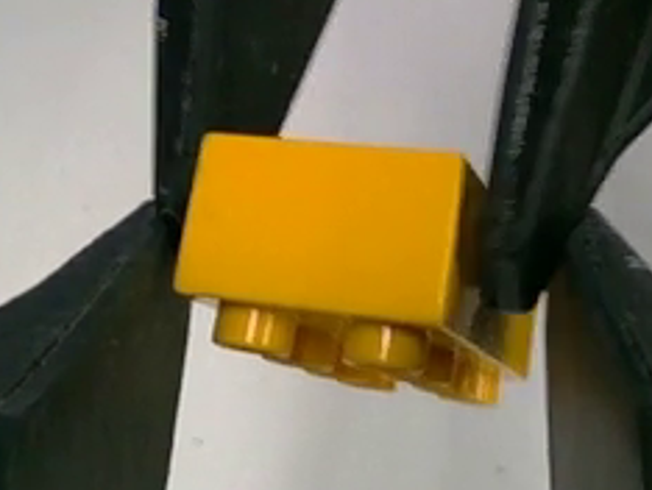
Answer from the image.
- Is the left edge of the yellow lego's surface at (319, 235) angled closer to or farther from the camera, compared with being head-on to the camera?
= farther from the camera
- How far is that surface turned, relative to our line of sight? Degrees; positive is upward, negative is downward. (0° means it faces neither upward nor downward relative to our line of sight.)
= 10
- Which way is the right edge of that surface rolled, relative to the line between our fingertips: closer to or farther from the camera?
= closer to the camera
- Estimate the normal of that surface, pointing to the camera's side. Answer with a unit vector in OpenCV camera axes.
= x=-0.29, y=-0.15, z=-0.95
